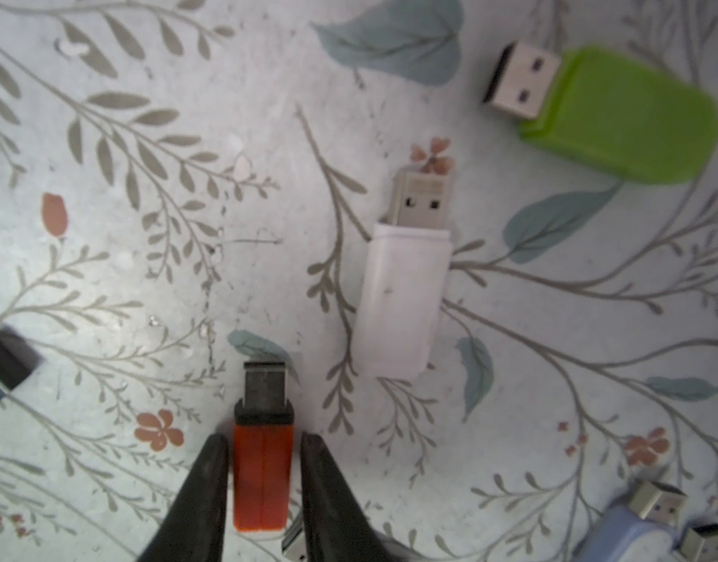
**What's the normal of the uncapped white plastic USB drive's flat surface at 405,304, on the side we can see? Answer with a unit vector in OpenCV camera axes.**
(0.35, 0.27, -0.90)

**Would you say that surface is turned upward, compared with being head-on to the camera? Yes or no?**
No

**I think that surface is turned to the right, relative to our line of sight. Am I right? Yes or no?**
Yes

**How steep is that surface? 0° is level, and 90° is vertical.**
2°

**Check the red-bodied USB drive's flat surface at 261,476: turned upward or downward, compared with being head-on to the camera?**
Downward

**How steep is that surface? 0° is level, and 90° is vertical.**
2°

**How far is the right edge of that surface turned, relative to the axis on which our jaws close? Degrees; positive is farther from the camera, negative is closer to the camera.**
4

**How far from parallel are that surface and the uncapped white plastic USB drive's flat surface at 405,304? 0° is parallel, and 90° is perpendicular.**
1°

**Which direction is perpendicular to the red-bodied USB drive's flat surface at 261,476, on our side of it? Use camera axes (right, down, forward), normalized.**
(0.34, 0.27, -0.90)

